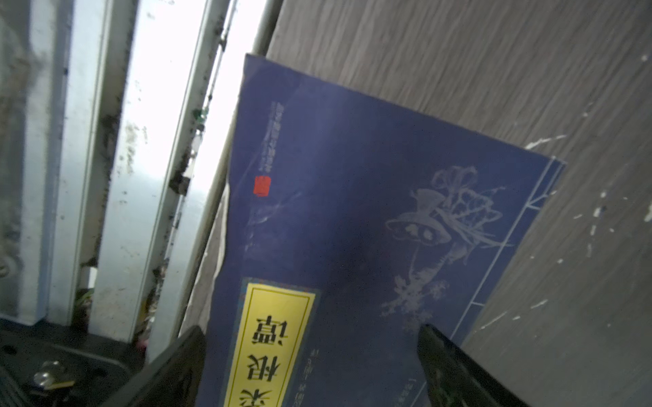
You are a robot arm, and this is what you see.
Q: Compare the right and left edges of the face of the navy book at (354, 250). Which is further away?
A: the right edge
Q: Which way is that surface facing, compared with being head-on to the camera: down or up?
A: down
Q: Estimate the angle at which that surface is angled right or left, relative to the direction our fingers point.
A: 4° right
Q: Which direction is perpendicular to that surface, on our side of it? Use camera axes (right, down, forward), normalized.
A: (0.14, 0.31, -0.94)
